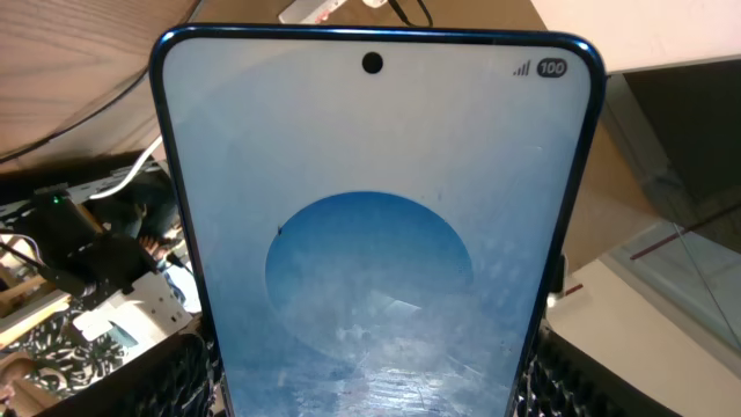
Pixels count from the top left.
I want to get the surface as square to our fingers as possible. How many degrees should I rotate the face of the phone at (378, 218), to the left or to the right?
Turn it 2° right
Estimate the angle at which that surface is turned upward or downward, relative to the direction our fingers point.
3° up
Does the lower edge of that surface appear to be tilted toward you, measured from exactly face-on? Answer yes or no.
No
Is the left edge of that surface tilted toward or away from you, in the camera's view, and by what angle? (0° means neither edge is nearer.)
2° away
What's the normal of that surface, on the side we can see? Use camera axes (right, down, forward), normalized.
[-0.05, 0.40, -0.92]
